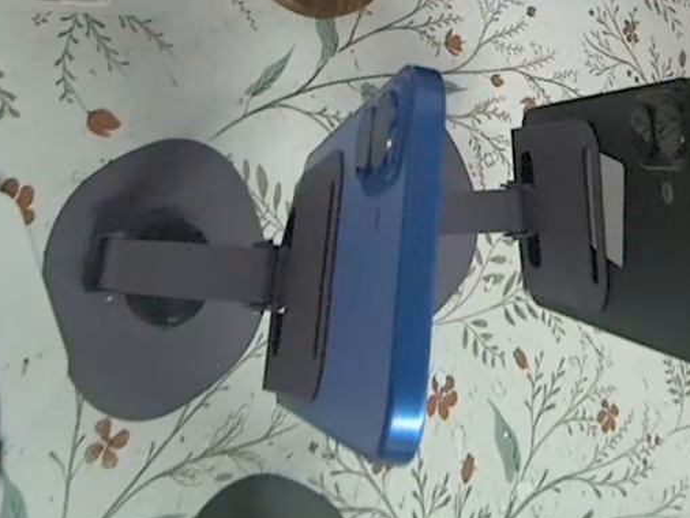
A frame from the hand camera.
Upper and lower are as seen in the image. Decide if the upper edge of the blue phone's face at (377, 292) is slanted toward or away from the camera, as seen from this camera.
Away from the camera
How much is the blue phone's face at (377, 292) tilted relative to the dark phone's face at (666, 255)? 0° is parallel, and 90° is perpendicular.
8 degrees
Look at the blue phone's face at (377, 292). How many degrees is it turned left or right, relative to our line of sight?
74 degrees left
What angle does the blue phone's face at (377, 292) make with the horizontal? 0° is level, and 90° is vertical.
69 degrees
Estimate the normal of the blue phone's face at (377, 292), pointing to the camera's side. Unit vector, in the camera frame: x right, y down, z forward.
[-0.97, -0.11, -0.24]
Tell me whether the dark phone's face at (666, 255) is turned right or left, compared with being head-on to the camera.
Left
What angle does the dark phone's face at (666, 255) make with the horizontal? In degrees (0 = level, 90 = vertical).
66 degrees
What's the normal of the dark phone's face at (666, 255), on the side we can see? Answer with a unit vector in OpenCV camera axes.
[-0.98, 0.02, -0.18]
